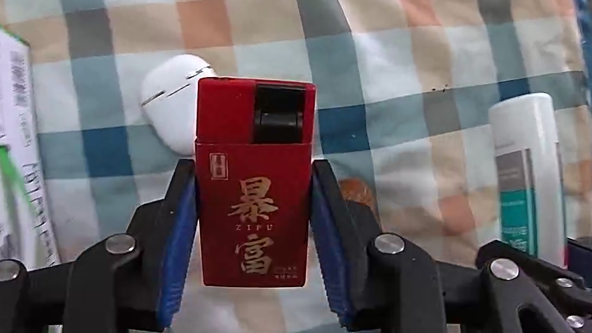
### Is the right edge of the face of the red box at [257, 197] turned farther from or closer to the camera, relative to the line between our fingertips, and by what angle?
closer by 2°

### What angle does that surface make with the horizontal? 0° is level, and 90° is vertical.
15°

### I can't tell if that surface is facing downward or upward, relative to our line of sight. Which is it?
down

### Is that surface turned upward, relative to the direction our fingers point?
yep

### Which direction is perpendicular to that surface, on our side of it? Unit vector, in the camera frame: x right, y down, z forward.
[0.09, 0.34, -0.93]

